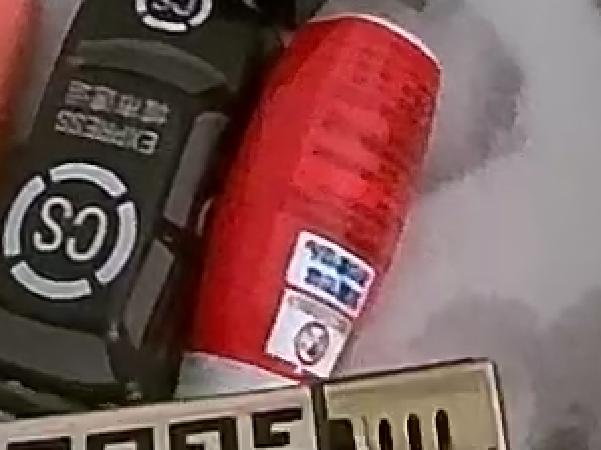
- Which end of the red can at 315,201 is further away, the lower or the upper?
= Upper.
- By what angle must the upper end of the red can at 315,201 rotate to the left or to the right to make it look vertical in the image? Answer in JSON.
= {"turn": "left", "degrees": 19}
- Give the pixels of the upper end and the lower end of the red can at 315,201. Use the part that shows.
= 377,18 and 249,383
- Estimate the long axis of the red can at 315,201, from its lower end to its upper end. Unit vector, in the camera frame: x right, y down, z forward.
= (0.32, -0.91, 0.26)
